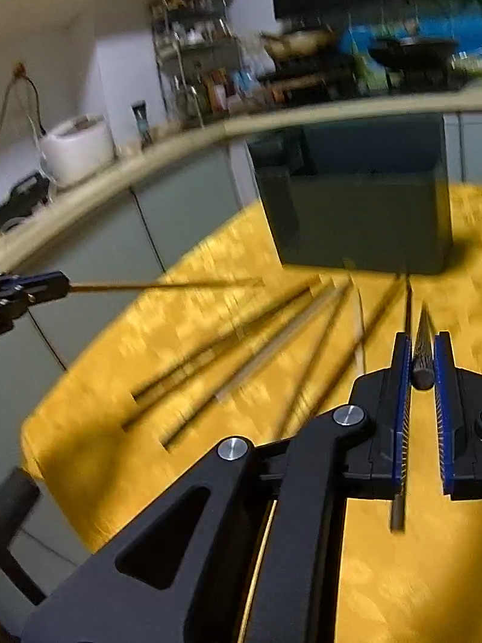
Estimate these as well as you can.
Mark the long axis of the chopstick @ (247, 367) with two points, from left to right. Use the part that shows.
(162, 445) and (337, 290)
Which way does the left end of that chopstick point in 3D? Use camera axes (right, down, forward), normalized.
[-0.75, 0.57, -0.34]
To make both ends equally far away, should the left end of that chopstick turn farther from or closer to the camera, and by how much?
turn it farther from the camera by 18°
